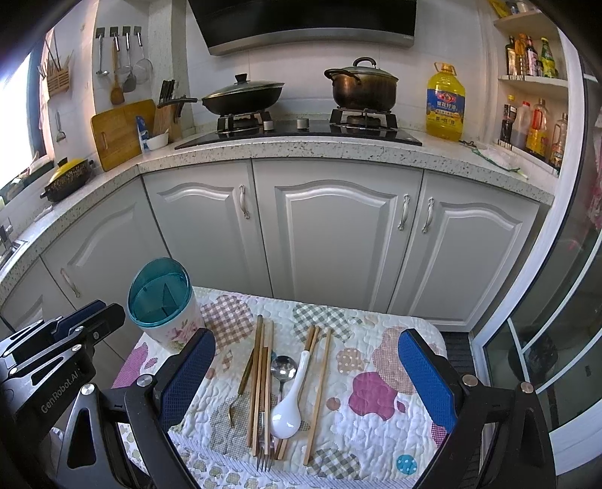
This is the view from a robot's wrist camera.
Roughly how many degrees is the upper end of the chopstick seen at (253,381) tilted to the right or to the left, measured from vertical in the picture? right by 5 degrees
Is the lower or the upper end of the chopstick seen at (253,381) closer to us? lower
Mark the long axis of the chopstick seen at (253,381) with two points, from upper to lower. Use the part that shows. (260,314) and (249,446)
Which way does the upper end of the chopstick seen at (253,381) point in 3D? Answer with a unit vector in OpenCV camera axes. x=-0.02, y=-0.57, z=0.82
